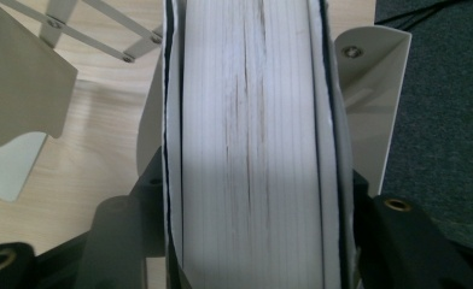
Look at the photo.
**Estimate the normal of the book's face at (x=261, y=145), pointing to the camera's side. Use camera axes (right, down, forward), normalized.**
x=0.01, y=-0.08, z=-1.00

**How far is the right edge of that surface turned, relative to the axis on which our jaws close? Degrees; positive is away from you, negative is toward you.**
-4

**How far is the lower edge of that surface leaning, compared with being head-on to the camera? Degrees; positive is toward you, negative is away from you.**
4

